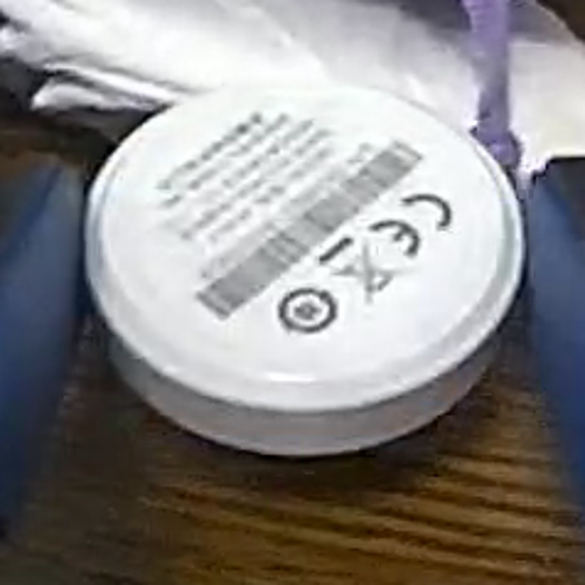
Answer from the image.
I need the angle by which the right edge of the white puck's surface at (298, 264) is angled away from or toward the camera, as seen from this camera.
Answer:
2 degrees toward
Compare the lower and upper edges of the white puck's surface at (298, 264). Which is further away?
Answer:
upper
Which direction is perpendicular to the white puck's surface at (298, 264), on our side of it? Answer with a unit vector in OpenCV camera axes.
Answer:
(-0.03, -0.64, -0.77)
